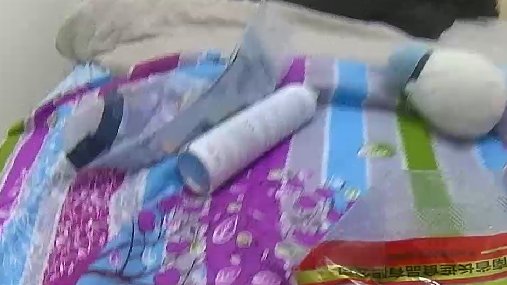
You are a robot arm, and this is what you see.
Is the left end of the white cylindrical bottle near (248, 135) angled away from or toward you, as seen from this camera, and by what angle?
toward me by 41 degrees
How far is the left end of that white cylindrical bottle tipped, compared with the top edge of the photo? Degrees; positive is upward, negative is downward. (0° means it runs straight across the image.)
-35
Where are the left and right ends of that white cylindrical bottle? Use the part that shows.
(184, 182) and (315, 92)
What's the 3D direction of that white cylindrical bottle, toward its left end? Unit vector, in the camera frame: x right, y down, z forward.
[-0.63, 0.44, -0.64]
